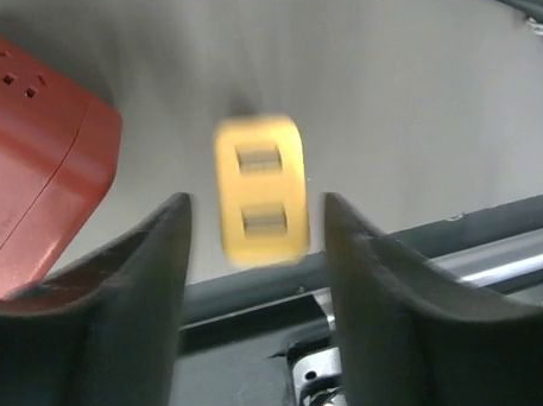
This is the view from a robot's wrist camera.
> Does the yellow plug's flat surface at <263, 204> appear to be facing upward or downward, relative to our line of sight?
Down.
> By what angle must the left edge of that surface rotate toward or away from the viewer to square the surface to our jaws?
Turn it 6° away from the viewer.
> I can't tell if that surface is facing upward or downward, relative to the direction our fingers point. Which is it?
Up.
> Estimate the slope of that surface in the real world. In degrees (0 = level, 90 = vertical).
17°.
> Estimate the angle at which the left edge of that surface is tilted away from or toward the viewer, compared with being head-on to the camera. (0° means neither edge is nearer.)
6° toward.
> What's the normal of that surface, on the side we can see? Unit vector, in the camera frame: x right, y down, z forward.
(0.13, 0.25, -0.96)
